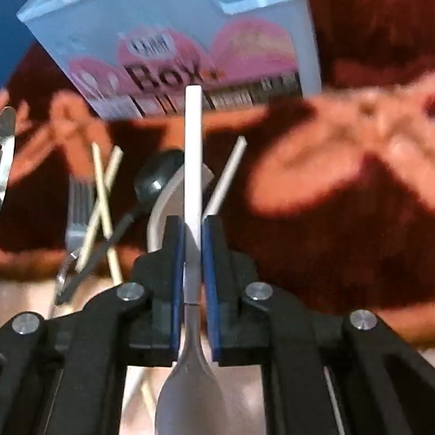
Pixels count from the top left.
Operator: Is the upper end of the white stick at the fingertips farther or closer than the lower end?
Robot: farther
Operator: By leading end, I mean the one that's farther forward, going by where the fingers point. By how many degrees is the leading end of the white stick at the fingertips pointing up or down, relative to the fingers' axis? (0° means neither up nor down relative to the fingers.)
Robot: 47 deg up
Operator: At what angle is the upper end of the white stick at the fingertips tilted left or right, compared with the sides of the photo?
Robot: 0 deg
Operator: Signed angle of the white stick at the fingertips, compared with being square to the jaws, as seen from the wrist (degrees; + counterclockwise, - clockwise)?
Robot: 0
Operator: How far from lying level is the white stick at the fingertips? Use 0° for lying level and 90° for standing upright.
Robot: 10 deg
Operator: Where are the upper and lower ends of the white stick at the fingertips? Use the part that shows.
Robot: (192, 85) and (193, 305)
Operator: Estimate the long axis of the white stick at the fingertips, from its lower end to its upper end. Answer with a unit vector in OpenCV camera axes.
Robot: x=-0.03, y=-0.97, z=0.26
